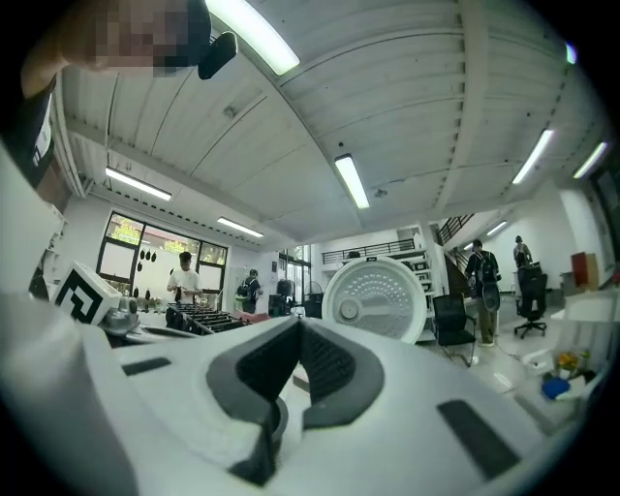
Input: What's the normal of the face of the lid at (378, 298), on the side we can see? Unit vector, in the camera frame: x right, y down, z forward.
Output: (-0.15, -0.32, -0.93)
